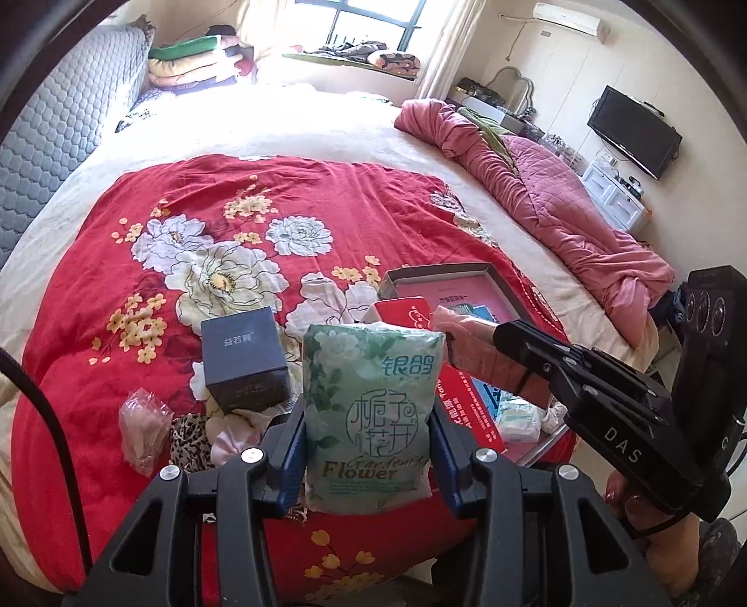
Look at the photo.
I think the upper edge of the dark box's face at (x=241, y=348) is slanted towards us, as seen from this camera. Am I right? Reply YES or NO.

NO

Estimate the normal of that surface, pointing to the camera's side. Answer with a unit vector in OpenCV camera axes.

x=0.18, y=-0.69, z=-0.71

